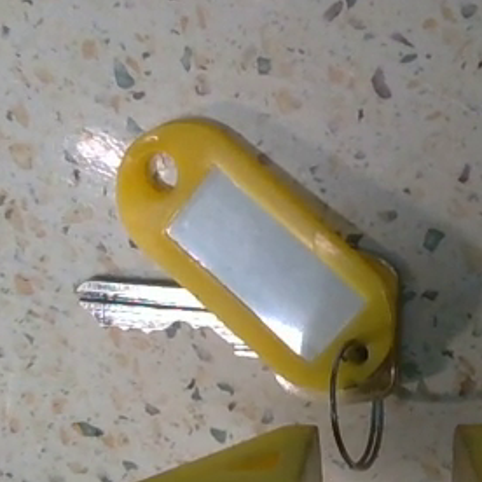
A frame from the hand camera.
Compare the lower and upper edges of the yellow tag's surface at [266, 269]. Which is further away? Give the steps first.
Normal (right, down, forward): x=-0.41, y=0.22, z=-0.88
Result: Lower.
